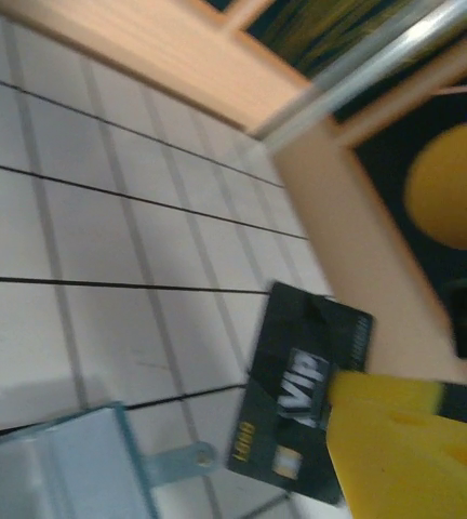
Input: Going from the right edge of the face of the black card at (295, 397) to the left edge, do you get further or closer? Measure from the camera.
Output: Closer
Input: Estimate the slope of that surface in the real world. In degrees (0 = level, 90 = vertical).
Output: 39 deg
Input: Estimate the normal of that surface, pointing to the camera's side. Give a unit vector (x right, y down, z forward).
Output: (0.30, -0.25, -0.92)
